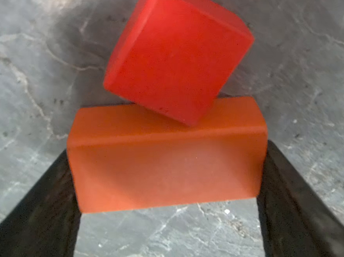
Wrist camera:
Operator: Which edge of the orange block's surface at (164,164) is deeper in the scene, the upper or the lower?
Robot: lower
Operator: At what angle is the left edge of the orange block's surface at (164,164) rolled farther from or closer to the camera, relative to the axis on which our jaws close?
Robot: 2° closer
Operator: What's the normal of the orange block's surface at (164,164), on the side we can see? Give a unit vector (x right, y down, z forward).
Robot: (0.05, 0.67, -0.74)
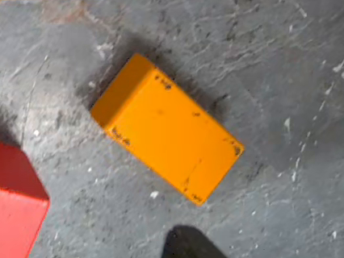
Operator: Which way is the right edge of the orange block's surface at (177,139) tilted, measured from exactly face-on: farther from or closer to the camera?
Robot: farther
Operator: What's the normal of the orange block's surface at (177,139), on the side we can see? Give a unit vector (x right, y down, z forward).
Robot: (0.53, 0.46, -0.71)
